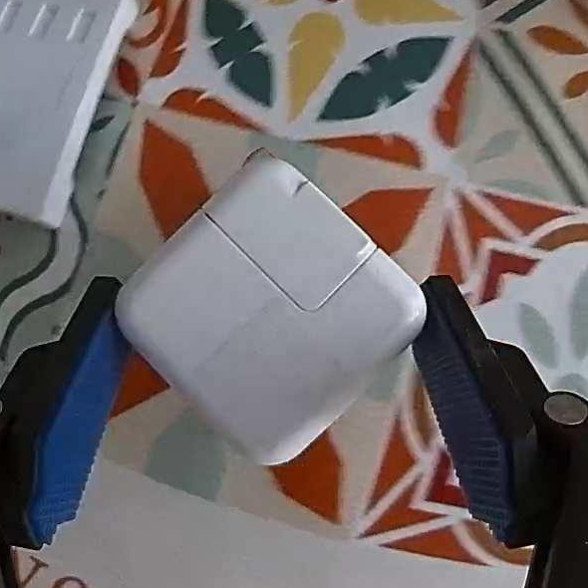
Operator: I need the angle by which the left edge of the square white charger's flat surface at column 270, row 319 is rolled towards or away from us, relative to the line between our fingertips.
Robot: away from us by 4°
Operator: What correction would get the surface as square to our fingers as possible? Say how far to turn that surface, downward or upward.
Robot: turn it downward by 29°
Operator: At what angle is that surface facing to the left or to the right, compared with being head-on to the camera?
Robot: to the left by 3°
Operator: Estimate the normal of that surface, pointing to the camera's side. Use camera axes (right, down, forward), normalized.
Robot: x=-0.02, y=0.01, z=-1.00
